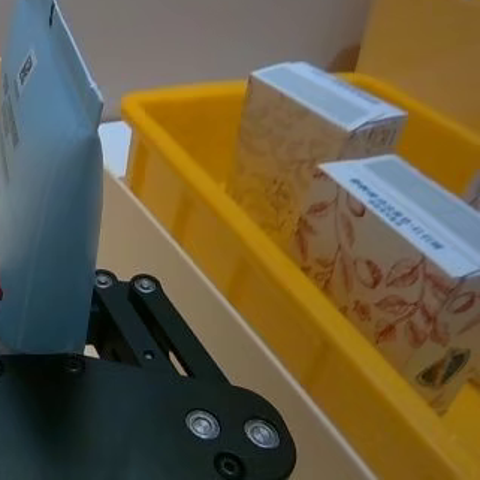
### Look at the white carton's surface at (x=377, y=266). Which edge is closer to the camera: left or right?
right

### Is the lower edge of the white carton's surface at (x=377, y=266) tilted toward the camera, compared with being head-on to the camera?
no

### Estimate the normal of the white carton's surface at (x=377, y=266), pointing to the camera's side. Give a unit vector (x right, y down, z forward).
x=-0.82, y=0.18, z=-0.54

